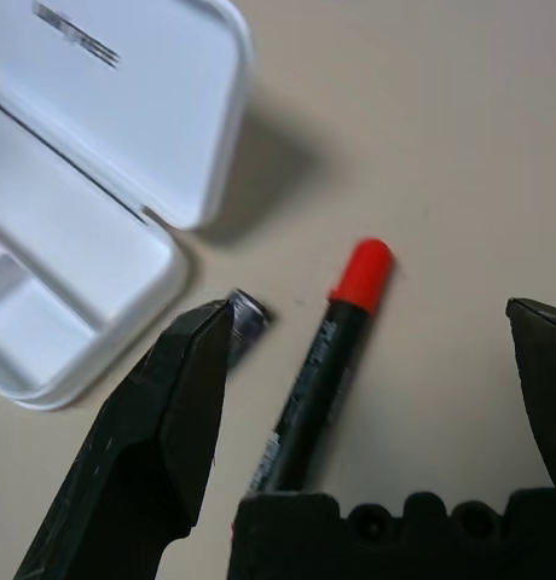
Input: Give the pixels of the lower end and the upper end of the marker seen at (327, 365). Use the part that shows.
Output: (269, 499) and (380, 241)
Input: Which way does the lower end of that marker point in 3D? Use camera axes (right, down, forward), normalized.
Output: (-0.42, 0.84, -0.33)
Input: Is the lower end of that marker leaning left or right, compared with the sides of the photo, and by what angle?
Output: 23° left
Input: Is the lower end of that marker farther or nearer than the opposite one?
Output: Nearer
